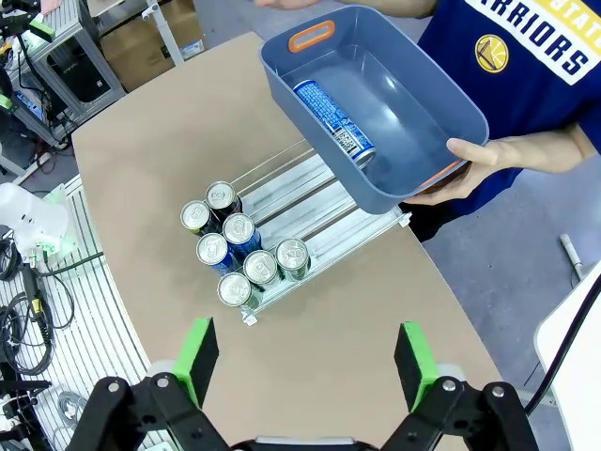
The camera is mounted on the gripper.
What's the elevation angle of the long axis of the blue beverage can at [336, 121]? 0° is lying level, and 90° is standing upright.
0 degrees
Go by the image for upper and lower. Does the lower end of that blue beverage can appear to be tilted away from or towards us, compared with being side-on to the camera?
towards
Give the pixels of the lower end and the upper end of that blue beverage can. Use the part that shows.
[371, 161] and [299, 82]
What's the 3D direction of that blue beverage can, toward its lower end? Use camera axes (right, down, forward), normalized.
(0.57, 0.78, -0.25)
